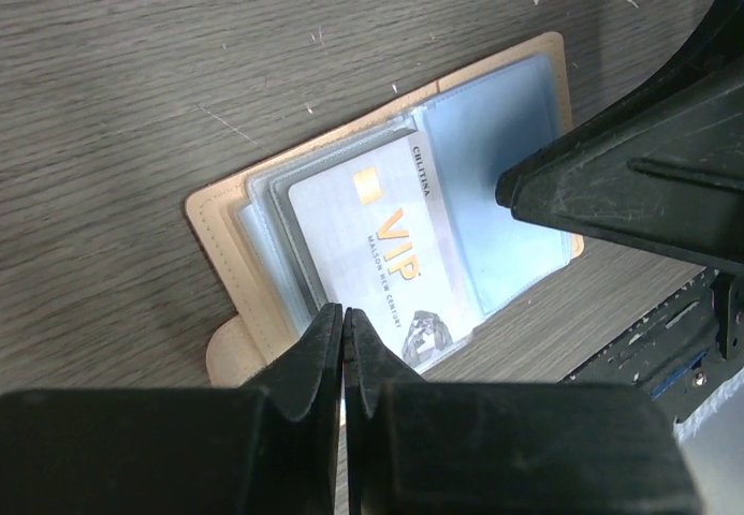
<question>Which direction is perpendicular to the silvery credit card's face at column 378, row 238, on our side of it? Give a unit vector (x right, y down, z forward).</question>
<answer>x=0.50, y=0.16, z=-0.85</answer>
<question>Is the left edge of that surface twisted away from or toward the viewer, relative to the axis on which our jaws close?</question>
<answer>toward</answer>
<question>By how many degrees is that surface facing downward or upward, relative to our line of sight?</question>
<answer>down by 8 degrees</answer>
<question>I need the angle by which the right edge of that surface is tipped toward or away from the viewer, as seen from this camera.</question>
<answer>away by 31 degrees</answer>
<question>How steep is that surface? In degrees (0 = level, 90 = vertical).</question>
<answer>3 degrees</answer>
